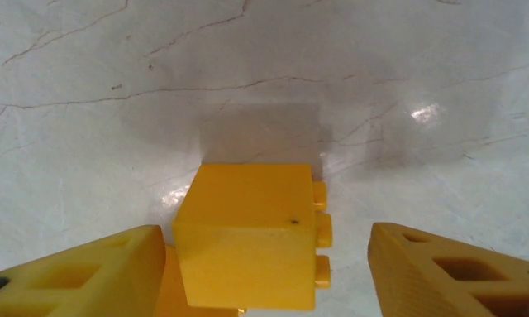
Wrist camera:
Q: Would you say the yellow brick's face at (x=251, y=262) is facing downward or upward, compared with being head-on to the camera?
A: Down
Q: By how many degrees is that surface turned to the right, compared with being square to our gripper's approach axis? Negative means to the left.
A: -6
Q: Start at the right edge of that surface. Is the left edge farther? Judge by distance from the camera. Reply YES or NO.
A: YES
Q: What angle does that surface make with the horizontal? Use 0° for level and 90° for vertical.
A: 2°
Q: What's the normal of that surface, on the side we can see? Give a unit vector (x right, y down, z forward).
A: [-0.10, 0.48, -0.87]
